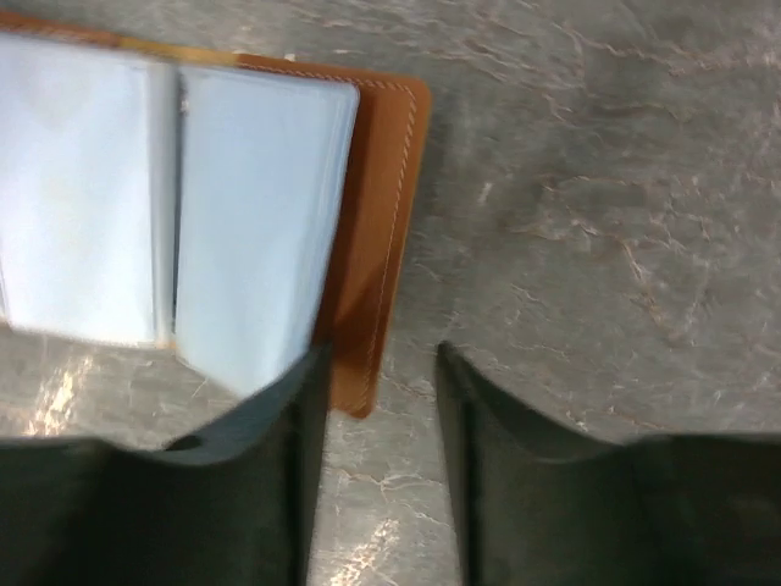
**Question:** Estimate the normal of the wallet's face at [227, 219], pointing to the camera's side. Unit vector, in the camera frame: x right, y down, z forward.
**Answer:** x=-0.29, y=0.24, z=-0.93

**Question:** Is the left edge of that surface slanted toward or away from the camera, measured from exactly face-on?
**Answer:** Away.

